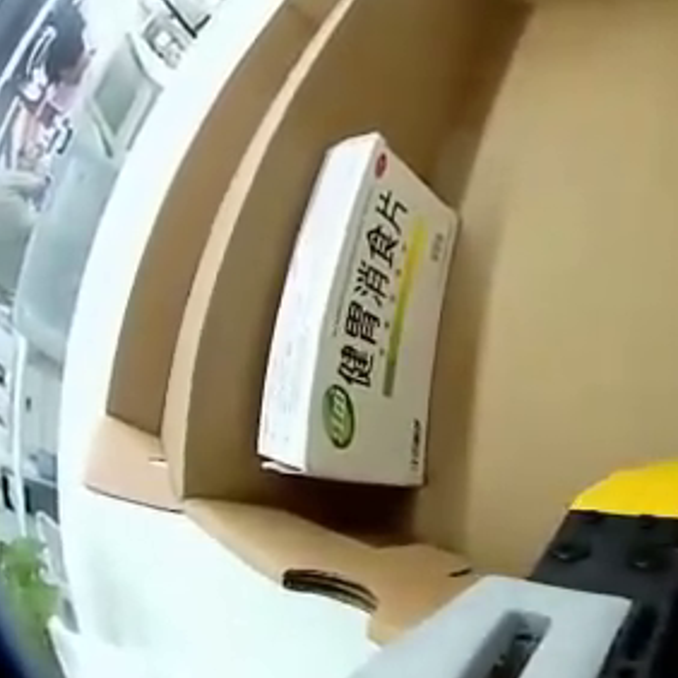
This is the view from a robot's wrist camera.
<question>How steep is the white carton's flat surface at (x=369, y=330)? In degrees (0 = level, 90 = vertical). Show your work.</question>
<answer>Normal (right, down, forward): x=0.67, y=0.03, z=-0.74
Up: x=-0.72, y=-0.28, z=-0.63
Result: 89 degrees</answer>
